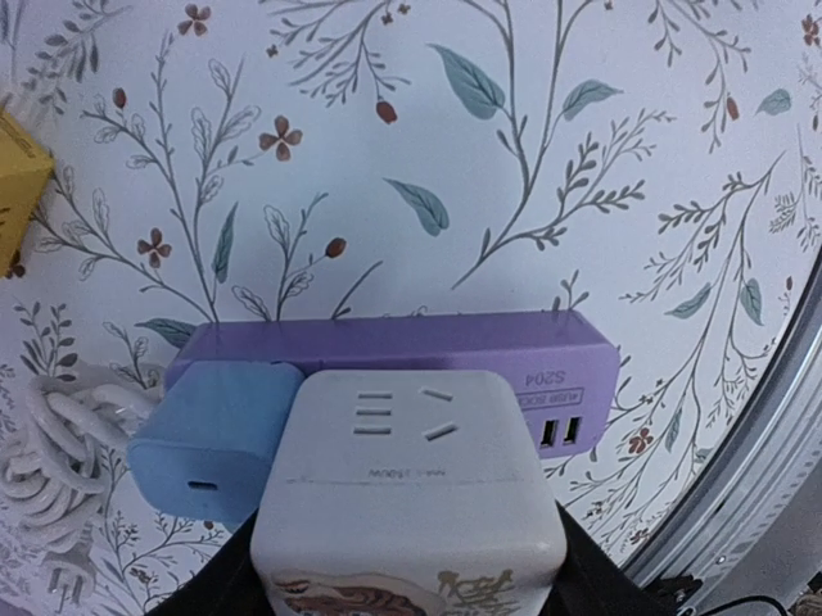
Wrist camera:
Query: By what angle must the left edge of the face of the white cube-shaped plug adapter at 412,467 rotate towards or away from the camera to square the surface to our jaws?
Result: Turn it away from the camera by 1°.
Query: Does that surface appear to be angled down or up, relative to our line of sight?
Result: Up.
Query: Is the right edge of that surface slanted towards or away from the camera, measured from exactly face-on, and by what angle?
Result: Away by 2°.
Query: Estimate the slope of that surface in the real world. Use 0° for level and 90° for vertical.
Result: 87°.
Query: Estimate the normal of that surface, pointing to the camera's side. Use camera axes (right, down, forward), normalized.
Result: (0.02, -0.91, -0.41)
